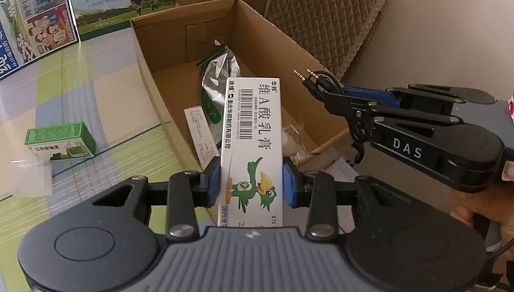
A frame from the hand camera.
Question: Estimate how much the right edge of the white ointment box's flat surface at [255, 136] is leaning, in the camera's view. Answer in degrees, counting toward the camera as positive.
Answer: 1

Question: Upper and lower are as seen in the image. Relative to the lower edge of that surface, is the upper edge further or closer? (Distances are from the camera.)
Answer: further

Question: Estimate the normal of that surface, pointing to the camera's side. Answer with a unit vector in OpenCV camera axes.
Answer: (-0.01, -0.32, -0.95)

